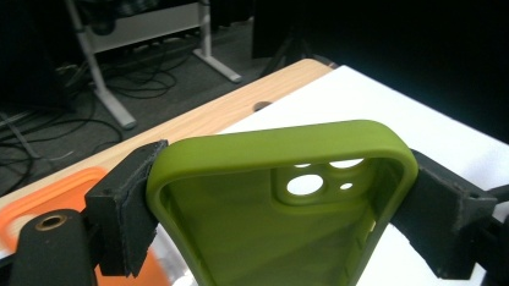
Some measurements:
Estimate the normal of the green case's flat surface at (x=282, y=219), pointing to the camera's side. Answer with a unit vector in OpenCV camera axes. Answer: [0.10, 0.59, -0.80]
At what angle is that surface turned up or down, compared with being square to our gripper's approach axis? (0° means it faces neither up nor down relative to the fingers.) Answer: 18 degrees down
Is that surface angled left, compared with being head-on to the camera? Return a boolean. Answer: false
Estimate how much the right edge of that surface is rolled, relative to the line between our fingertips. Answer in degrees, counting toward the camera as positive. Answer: -5
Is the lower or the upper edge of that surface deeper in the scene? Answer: the lower edge
